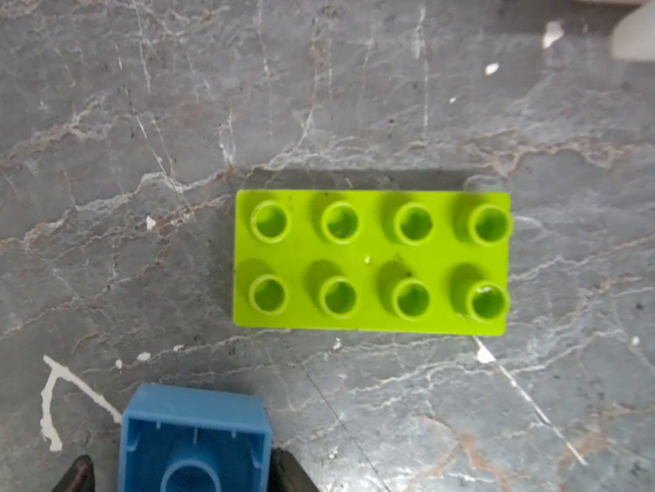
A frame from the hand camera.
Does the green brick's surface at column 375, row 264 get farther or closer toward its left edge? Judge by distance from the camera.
Closer.
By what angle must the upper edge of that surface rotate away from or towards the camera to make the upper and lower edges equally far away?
0°.
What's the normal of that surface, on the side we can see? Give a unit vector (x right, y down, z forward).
(0.30, -0.04, -0.95)
